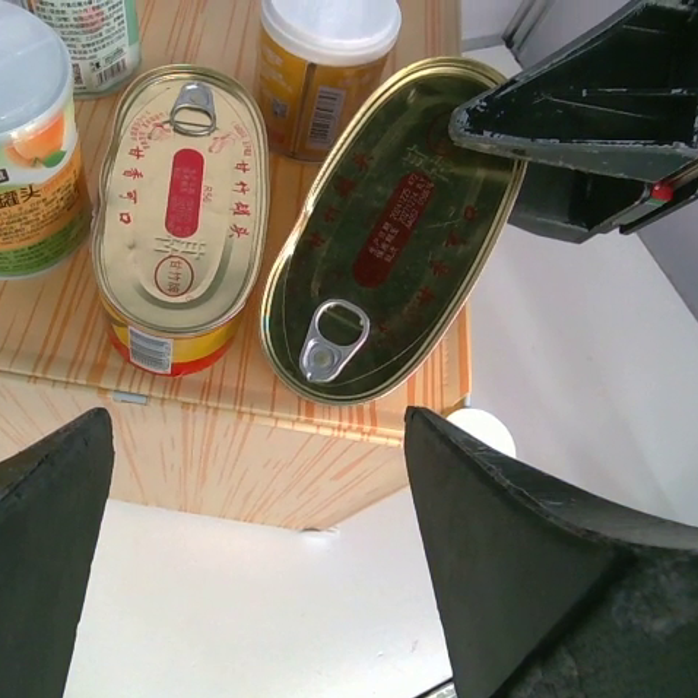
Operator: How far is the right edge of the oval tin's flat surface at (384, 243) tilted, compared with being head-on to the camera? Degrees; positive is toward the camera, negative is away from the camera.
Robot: -5
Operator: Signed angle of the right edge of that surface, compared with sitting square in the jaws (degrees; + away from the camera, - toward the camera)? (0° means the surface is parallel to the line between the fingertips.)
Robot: -6
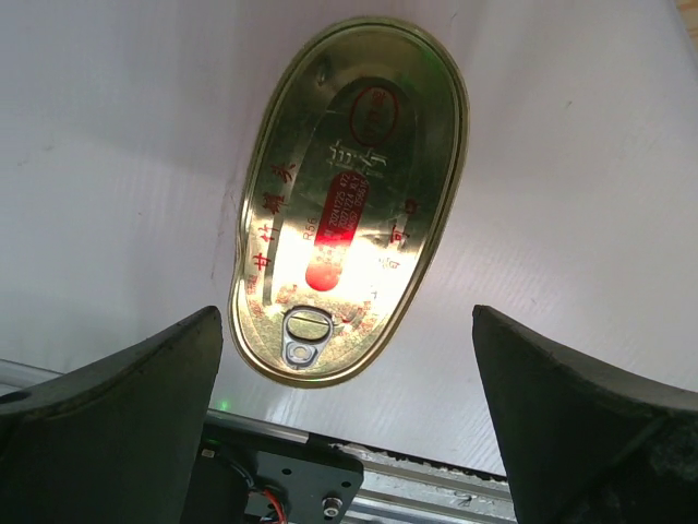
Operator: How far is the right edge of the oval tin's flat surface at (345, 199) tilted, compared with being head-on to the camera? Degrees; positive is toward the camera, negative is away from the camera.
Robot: -1
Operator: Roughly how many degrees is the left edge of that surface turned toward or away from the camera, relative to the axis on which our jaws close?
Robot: toward by 2 degrees
